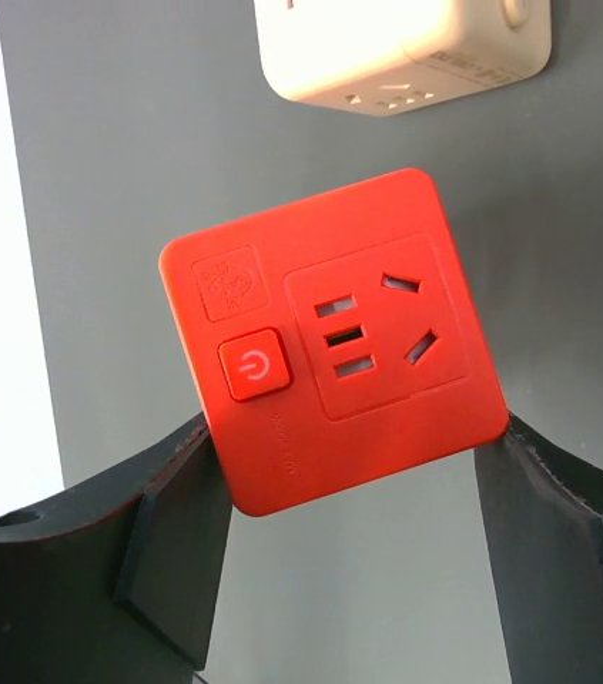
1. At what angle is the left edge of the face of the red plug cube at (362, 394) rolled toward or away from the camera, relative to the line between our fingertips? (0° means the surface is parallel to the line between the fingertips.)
3° toward the camera
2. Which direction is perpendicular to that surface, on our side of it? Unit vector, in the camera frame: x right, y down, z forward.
[-0.07, -0.02, -1.00]
